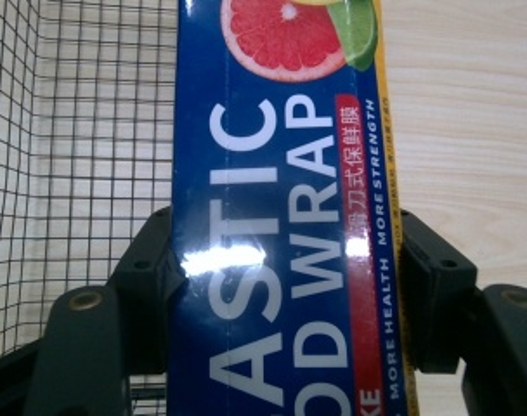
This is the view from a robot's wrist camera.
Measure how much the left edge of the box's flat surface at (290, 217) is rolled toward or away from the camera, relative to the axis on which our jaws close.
Away by 2 degrees.
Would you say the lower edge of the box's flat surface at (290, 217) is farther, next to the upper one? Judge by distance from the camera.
Nope.
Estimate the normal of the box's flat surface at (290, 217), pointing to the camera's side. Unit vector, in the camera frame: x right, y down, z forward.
x=0.02, y=-0.20, z=-0.98
